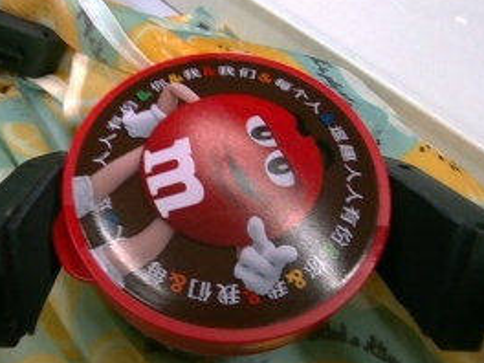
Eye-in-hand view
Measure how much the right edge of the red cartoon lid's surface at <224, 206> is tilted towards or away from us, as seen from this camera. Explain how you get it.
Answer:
Normal (right, down, forward): x=0.06, y=-0.42, z=-0.90
Result: away by 2°
